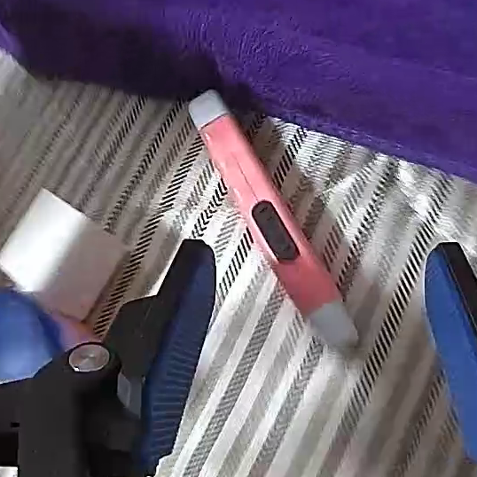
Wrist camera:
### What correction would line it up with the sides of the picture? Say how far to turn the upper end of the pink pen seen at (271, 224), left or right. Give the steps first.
Ends: upper (199, 96); lower (347, 349)
Result: Turn it right by 30 degrees.

